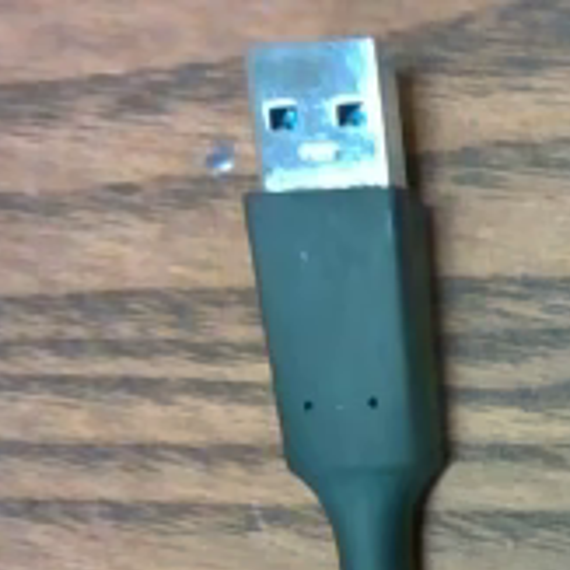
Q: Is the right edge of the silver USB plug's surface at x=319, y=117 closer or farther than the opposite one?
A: closer
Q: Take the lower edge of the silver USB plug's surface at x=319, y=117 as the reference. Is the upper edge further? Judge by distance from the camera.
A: yes
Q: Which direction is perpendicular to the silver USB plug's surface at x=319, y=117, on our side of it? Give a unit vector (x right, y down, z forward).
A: (-0.43, -0.22, -0.87)
